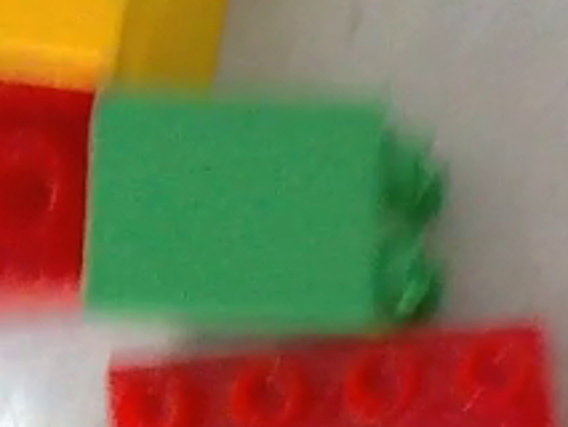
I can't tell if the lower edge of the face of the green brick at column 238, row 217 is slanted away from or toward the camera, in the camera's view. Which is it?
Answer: toward
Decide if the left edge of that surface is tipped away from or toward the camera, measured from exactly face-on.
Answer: away
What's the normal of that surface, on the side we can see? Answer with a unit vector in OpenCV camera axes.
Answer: [-0.29, -0.19, -0.94]
